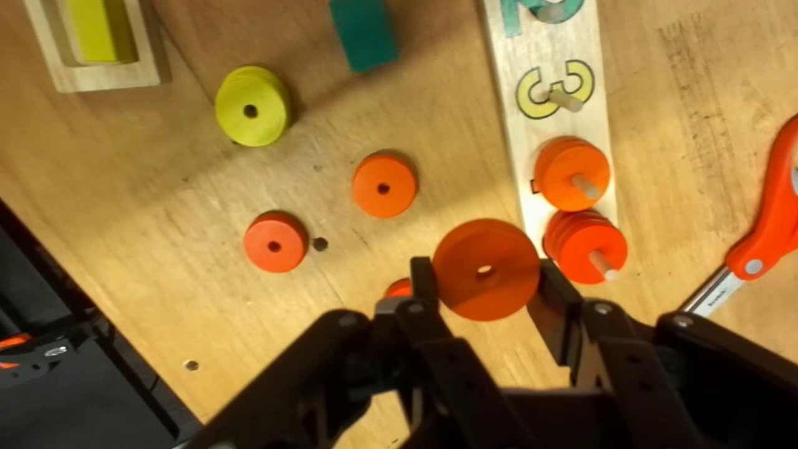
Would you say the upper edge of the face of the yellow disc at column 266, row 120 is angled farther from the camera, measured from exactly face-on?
nope

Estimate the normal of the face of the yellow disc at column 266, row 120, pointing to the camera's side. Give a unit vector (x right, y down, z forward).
[0.02, 0.36, -0.93]

